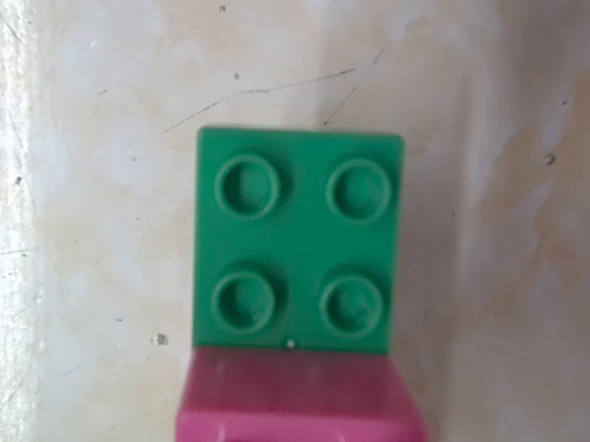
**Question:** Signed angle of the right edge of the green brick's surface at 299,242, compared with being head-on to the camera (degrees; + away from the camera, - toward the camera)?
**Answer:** 6

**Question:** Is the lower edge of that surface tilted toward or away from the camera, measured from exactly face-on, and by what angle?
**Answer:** away by 9°

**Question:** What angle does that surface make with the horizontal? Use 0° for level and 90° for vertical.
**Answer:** 3°

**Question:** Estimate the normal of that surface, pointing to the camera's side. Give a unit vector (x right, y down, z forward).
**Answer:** x=0.09, y=0.11, z=-0.99

